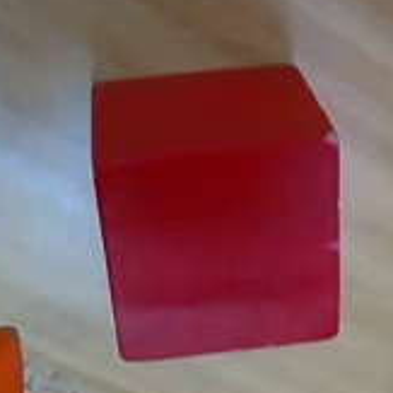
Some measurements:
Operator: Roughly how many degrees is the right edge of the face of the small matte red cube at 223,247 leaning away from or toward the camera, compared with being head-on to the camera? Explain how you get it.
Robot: Normal (right, down, forward): x=0.08, y=0.41, z=-0.91
Result: 7 degrees away
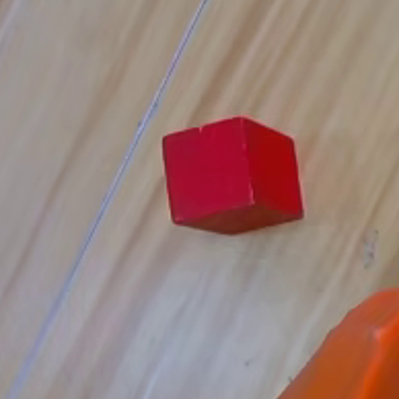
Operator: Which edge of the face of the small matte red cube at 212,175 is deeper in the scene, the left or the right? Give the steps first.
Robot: Normal (right, down, forward): x=-0.60, y=-0.15, z=-0.79
Result: Left
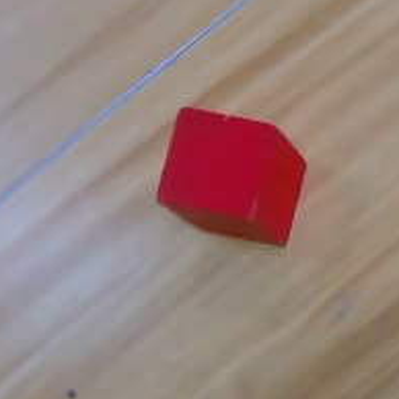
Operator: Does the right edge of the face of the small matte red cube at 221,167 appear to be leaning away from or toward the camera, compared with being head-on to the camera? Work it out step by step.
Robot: Normal (right, down, forward): x=-0.41, y=-0.29, z=-0.87
Result: Toward
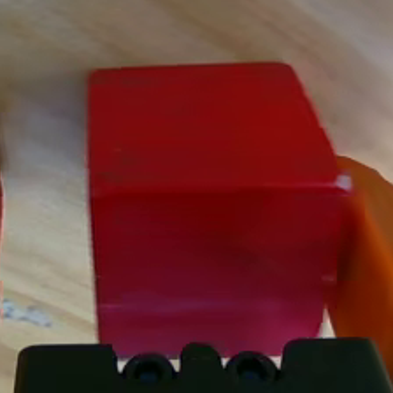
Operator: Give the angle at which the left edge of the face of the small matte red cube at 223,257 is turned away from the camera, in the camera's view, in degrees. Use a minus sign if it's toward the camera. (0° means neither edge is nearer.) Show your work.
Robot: Normal (right, down, forward): x=0.05, y=0.53, z=-0.85
Result: -6
